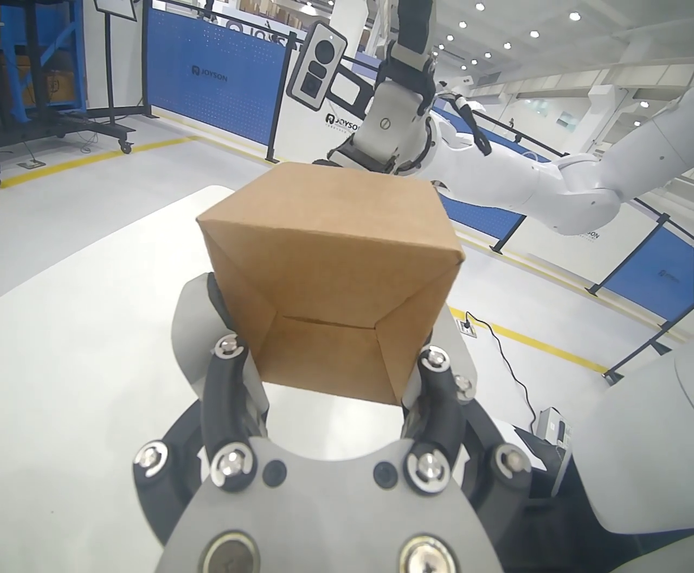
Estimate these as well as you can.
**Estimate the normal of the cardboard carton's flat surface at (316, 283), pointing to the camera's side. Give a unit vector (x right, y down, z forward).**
x=-0.09, y=0.66, z=-0.75

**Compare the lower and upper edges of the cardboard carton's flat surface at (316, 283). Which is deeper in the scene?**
lower

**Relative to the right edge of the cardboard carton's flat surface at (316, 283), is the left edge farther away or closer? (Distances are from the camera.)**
farther away

